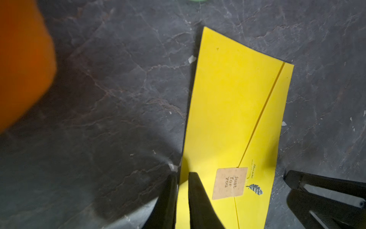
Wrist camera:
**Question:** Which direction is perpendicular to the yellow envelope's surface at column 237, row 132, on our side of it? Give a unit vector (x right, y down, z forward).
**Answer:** (0.36, 0.14, -0.92)

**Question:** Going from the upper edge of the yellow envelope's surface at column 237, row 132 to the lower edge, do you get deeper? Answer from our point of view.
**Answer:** yes

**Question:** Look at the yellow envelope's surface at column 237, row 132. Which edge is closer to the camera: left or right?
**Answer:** the left edge

